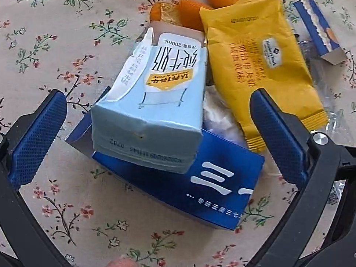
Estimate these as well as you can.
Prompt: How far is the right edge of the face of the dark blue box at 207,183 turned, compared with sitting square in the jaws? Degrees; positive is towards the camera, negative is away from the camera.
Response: 0

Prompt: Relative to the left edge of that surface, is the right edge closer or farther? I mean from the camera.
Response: farther

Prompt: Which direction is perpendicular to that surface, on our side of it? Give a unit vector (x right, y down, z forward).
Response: x=0.09, y=-0.15, z=-0.98

